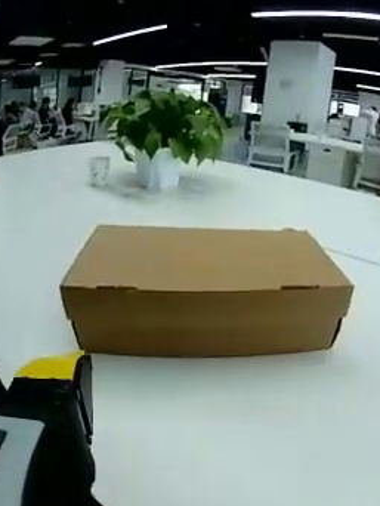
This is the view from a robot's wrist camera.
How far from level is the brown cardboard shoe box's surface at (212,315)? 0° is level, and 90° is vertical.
88°.
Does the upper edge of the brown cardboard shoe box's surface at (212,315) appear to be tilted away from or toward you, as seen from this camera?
Toward me.
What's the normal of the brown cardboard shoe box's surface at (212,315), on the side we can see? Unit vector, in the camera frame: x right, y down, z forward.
[-0.01, 0.47, -0.88]
